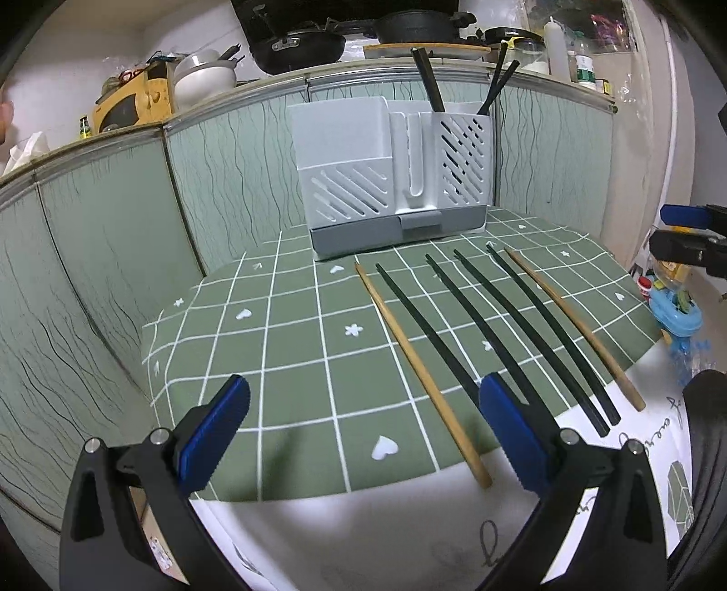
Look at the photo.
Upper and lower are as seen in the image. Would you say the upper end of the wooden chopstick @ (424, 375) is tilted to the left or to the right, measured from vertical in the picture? To the left.
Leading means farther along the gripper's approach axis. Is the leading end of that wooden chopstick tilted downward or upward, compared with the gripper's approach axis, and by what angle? 21° upward.
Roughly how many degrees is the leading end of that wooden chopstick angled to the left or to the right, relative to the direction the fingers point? 19° to the left.
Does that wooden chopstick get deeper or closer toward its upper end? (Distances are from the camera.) Deeper.
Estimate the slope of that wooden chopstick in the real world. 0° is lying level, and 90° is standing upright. 2°.
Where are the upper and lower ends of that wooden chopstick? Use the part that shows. (355, 263) and (489, 486)
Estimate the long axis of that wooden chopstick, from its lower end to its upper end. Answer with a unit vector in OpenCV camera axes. [-0.31, -0.55, 0.77]
